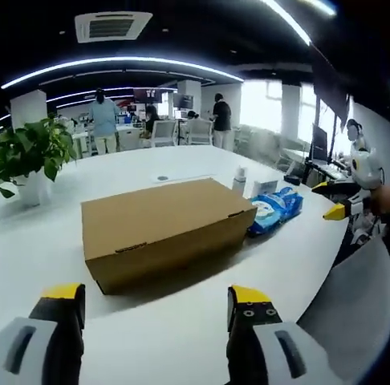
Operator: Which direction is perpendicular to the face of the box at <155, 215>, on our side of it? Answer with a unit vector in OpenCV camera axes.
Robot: [0.08, -0.89, -0.44]
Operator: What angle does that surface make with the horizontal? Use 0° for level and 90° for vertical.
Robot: 0 deg
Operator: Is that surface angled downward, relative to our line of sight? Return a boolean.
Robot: false
